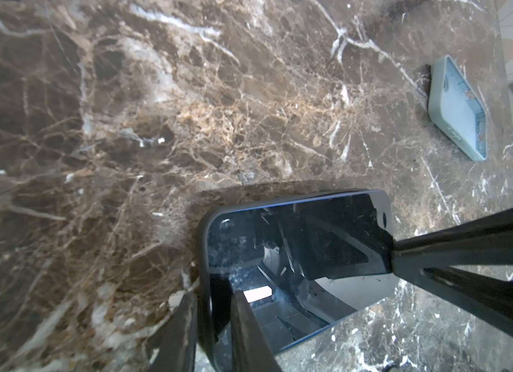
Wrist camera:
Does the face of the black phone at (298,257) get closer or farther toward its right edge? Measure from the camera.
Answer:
farther
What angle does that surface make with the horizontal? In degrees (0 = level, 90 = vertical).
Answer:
3°
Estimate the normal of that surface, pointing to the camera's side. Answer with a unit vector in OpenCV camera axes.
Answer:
x=0.58, y=-0.02, z=-0.81
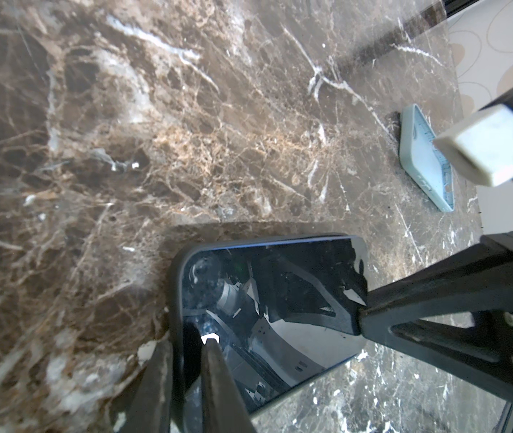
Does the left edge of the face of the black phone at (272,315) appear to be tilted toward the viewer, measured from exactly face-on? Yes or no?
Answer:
yes
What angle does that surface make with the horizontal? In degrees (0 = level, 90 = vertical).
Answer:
2°
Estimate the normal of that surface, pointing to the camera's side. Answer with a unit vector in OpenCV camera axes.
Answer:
x=0.73, y=-0.08, z=-0.68
